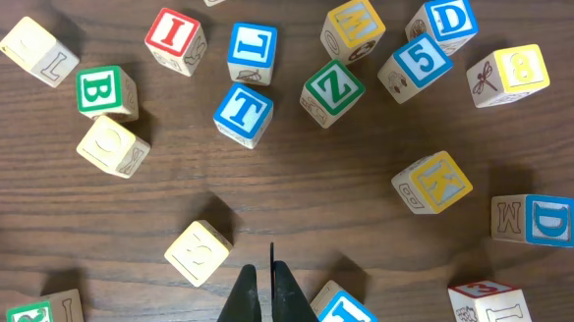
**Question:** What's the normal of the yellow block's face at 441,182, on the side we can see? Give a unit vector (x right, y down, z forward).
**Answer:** [0.07, -0.17, -0.98]

